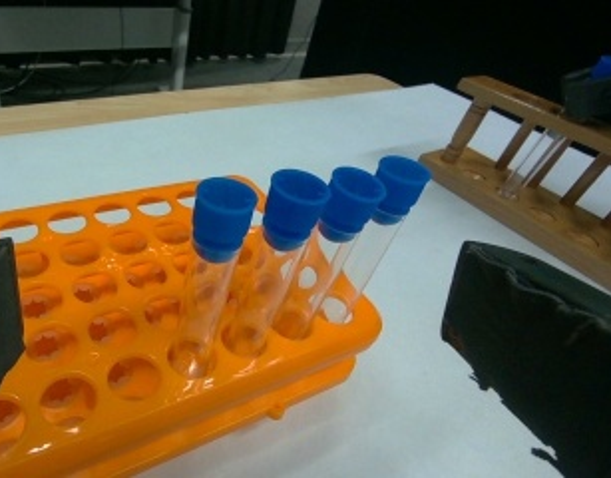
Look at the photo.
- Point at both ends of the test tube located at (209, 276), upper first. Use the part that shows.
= (232, 179) and (186, 377)
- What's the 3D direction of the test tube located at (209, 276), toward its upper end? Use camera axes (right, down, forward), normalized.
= [0.29, -0.69, -0.66]
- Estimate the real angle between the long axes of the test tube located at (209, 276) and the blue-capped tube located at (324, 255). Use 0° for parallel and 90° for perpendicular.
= 1 degree
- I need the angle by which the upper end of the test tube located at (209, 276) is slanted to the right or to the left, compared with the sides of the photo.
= to the right by 13 degrees
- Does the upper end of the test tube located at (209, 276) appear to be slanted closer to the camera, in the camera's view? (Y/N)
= Y
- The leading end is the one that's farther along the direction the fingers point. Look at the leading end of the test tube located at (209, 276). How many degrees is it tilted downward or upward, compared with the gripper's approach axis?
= downward by 62 degrees
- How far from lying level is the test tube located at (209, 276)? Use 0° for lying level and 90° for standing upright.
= 85 degrees
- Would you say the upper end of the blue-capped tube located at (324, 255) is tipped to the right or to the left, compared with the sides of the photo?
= to the right
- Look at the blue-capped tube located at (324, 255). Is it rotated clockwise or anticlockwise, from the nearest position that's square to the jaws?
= clockwise
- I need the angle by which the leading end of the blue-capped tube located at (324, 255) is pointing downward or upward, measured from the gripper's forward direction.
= downward by 62 degrees
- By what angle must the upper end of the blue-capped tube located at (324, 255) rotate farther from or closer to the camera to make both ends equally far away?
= turn it farther from the camera by 43 degrees
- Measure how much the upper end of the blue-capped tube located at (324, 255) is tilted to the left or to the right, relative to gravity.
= to the right by 2 degrees
